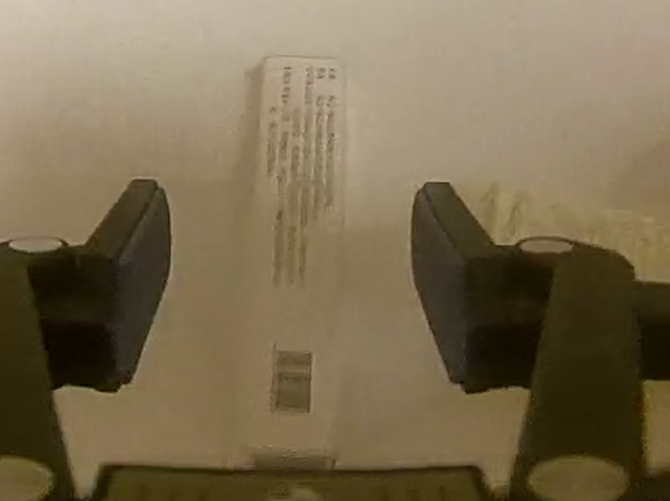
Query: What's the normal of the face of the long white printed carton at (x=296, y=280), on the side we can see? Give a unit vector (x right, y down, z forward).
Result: (0.04, -0.38, -0.93)
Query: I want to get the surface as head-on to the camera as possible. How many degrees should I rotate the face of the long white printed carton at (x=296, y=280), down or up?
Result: Turn it 20 deg down
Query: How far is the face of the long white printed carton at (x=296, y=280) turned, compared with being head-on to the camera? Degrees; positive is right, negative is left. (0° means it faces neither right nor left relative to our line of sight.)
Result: 0
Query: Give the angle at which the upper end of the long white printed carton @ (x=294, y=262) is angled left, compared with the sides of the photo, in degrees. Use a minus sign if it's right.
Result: -4
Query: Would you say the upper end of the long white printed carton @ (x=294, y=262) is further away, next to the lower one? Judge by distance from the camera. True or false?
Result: True
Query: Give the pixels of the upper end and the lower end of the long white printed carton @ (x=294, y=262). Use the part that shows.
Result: (x=307, y=57) and (x=280, y=466)
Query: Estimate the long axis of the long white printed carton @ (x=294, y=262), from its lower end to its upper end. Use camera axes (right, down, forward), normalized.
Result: (0.04, -0.92, 0.39)
